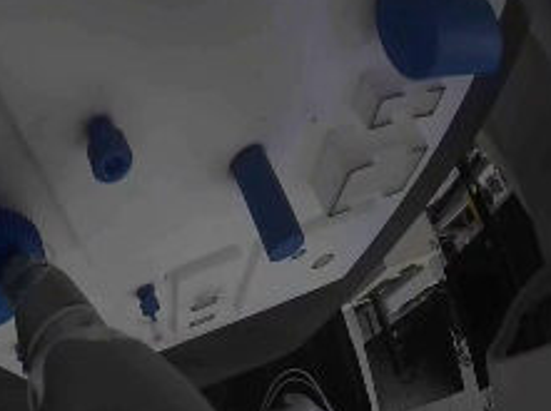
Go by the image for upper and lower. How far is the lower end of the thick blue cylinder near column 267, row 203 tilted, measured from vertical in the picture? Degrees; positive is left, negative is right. -24
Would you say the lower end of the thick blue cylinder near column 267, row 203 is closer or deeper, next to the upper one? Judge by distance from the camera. Closer.
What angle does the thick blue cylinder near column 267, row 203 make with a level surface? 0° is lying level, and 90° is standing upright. 88 degrees.
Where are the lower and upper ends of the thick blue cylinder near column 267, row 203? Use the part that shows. column 290, row 258 and column 242, row 149
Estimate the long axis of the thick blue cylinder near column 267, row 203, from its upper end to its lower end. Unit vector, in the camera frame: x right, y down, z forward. (0.44, 0.81, -0.38)
